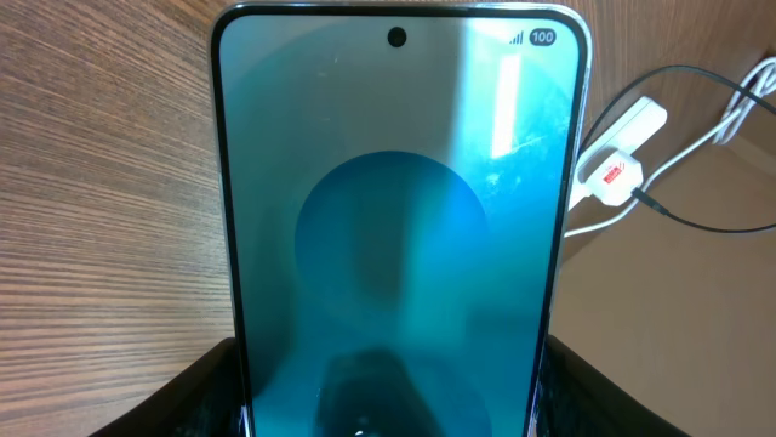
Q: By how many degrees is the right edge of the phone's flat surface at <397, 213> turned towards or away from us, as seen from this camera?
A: Towards by 1 degree.
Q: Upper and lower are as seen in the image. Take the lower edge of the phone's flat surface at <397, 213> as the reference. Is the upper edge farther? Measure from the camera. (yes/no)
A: No.
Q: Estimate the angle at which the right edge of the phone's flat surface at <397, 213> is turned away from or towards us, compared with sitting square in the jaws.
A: Towards by 2 degrees.
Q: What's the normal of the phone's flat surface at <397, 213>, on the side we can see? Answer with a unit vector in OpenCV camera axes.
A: [-0.05, 0.28, -0.96]
